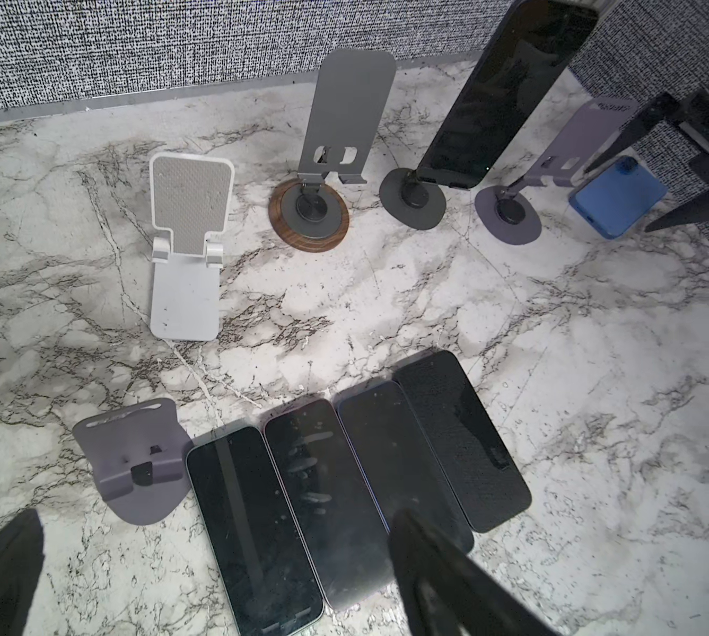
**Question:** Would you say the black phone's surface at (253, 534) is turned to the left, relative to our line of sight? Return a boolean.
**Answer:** False

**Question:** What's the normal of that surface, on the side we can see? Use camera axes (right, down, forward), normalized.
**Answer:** (0.42, -0.35, -0.83)

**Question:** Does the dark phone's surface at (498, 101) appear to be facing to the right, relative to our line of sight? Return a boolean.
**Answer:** True

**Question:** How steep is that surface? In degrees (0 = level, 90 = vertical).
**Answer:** 74 deg.

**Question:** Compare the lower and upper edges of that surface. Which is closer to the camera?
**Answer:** Upper.

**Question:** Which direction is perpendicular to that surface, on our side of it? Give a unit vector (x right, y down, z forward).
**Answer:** (0.18, 0.78, -0.60)

